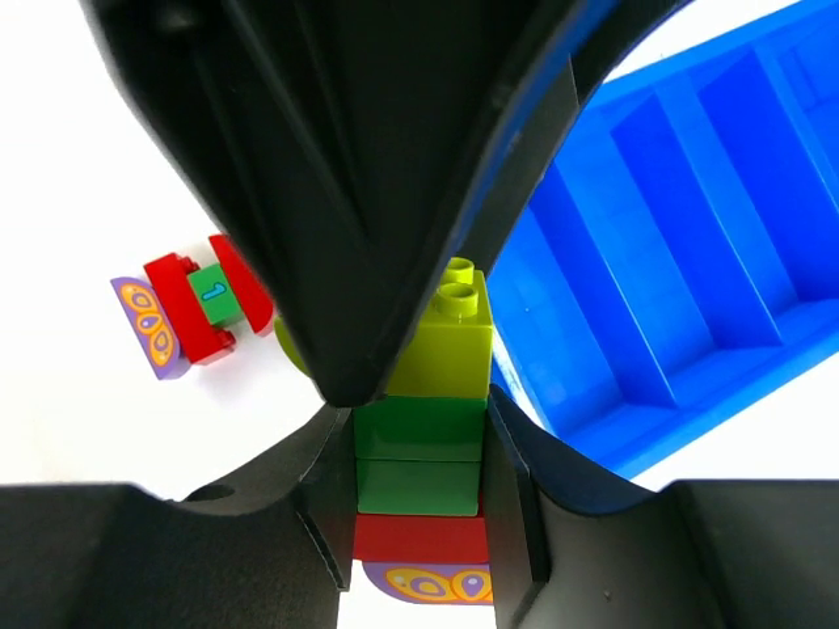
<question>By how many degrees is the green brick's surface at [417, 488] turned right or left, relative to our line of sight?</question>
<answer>Left by 4 deg</answer>
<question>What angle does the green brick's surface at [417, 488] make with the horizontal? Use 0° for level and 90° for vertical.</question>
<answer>30 deg</answer>
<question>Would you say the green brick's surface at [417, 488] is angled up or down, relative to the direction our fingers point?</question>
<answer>Up</answer>
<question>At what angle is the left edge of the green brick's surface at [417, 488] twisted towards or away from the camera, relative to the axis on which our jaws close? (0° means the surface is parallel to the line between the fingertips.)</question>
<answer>Away from the camera by 3 deg</answer>
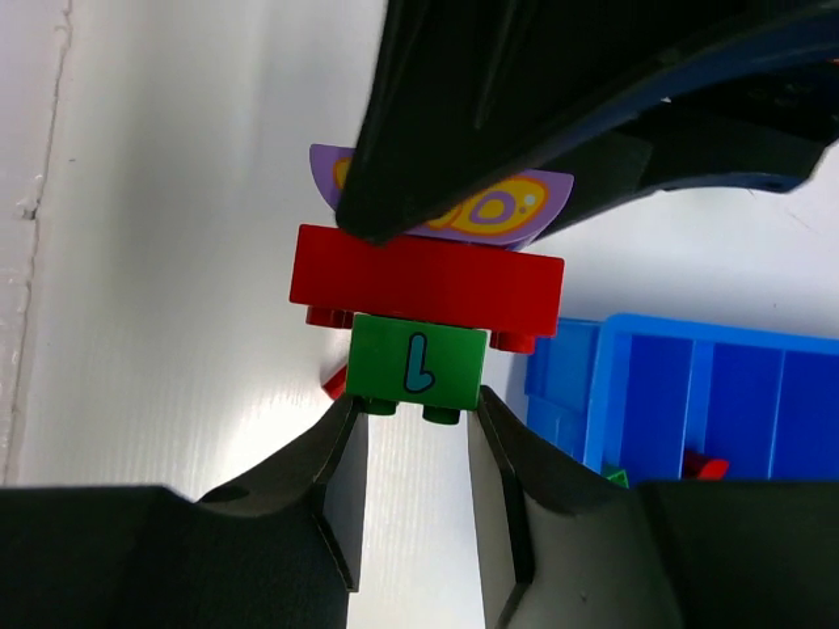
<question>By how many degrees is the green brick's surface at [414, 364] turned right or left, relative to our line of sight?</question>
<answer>Left by 1 deg</answer>
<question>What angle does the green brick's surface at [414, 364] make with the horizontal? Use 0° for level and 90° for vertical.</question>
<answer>20 deg</answer>
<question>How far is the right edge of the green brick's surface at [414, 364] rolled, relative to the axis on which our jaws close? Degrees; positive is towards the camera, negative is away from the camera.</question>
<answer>0</answer>
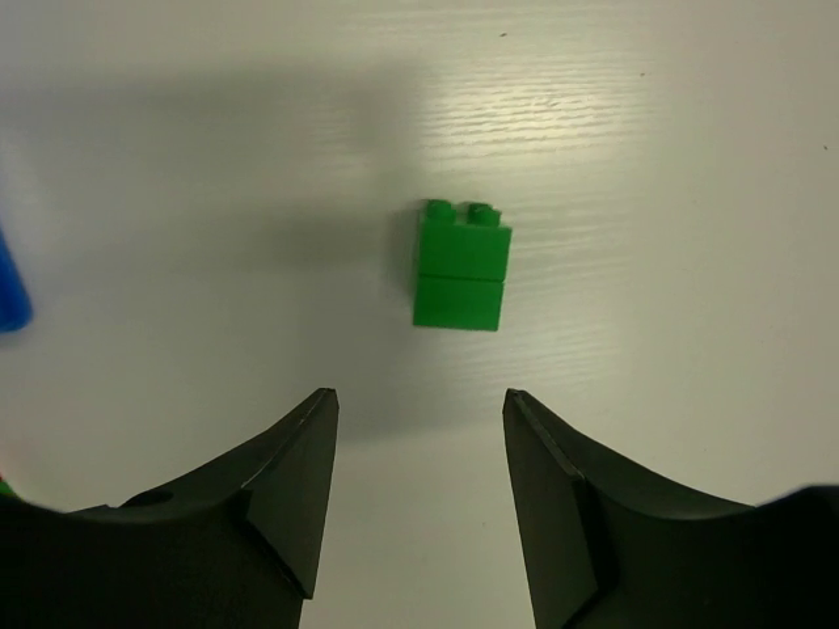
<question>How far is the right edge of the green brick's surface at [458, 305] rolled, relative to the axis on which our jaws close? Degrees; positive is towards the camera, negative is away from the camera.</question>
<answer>-3</answer>
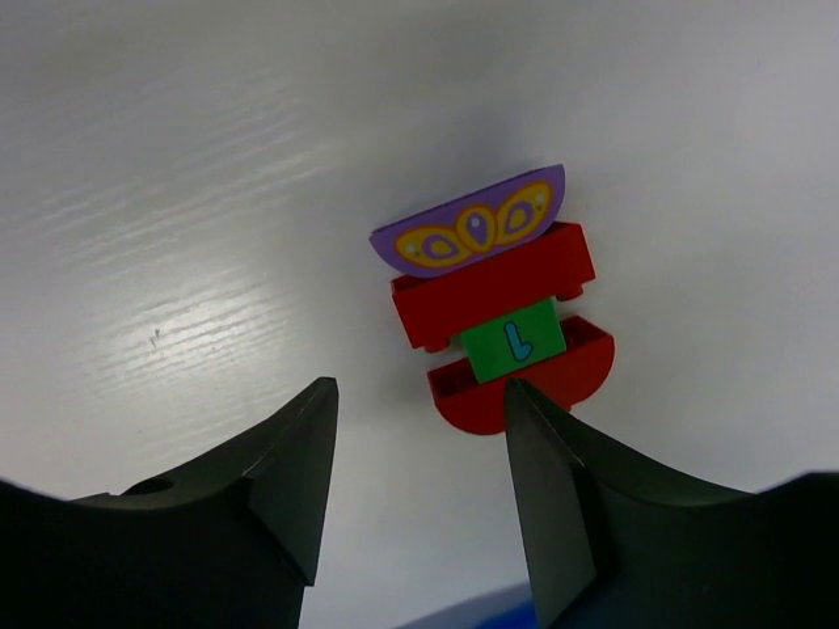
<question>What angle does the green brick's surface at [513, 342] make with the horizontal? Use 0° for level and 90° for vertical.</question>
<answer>1 deg</answer>
